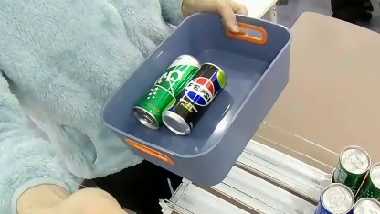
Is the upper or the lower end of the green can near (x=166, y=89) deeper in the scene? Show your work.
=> Ends: lower (x=140, y=122); upper (x=193, y=56)
Axis, upper to lower (right, down, forward): [-0.54, 0.73, -0.42]
Result: the upper end
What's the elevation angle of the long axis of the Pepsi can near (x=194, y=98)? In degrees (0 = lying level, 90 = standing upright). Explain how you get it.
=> Ends: upper (x=220, y=67); lower (x=169, y=130)
Axis, lower to upper (right, down, forward): [0.57, -0.73, 0.38]
Up: [-0.21, -0.63, -0.74]
Result: 3°
